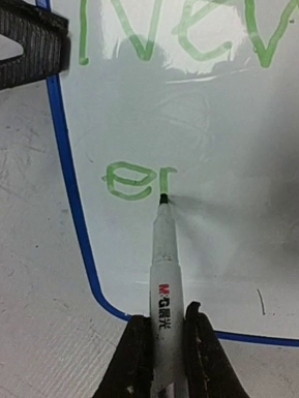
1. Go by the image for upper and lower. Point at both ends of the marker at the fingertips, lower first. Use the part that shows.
column 169, row 397 and column 163, row 194
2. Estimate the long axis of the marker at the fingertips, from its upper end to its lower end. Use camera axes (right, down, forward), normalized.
x=-0.02, y=0.57, z=-0.82
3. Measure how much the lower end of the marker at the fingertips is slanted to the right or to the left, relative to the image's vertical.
2° right.
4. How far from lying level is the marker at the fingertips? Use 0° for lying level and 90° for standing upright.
31°.
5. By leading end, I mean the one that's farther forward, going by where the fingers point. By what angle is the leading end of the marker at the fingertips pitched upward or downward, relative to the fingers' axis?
1° up.
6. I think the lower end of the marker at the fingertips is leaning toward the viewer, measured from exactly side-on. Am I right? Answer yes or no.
Yes.
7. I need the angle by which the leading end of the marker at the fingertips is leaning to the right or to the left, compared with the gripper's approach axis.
1° left.
